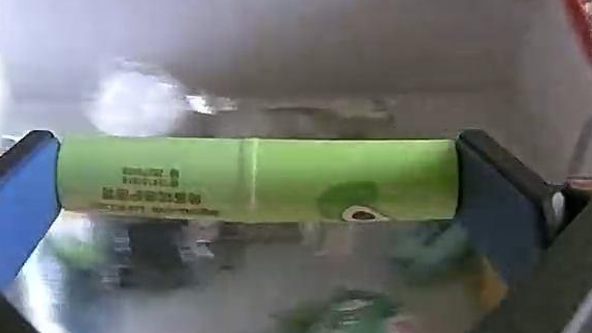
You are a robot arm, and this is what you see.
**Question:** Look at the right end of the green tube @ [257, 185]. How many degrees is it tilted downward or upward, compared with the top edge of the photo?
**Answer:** Downward by 2 degrees.

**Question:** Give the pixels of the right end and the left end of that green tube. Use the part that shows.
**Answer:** [458, 185] and [56, 174]

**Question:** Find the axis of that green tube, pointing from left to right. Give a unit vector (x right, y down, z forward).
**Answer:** (1.00, 0.02, 0.02)

